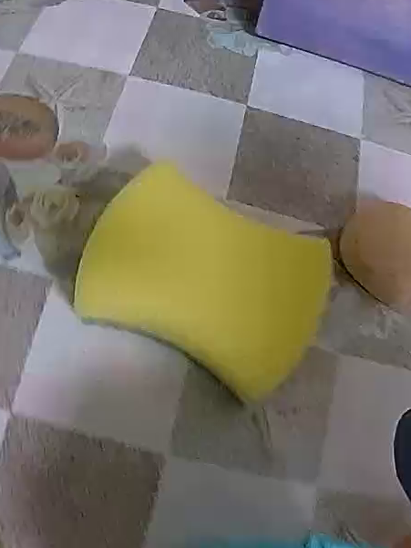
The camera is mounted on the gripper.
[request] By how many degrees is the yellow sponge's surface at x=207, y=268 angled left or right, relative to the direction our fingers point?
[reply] right by 8 deg
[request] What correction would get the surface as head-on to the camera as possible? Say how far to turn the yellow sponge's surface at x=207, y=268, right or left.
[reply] turn it left by 10 deg
